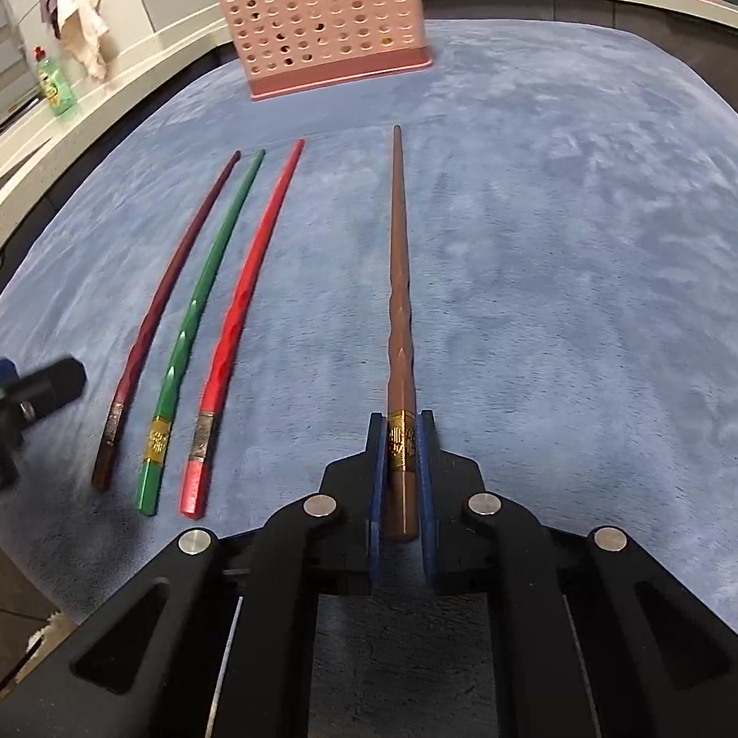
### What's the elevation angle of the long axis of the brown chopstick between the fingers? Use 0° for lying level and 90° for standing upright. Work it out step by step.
Ends: lower (x=404, y=541); upper (x=397, y=126)
Axis, upper to lower (right, down, forward): (-0.03, 0.84, -0.53)
Up: (-0.22, -0.49, -0.84)
Result: 3°

